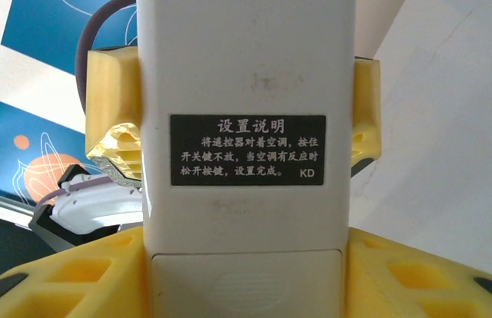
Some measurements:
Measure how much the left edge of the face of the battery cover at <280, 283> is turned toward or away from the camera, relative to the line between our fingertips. Toward the camera by 3 deg
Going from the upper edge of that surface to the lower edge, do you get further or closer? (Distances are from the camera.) Further
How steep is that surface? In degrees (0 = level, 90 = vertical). 84 deg
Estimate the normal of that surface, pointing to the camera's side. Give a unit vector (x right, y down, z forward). [0.05, 0.19, -0.98]
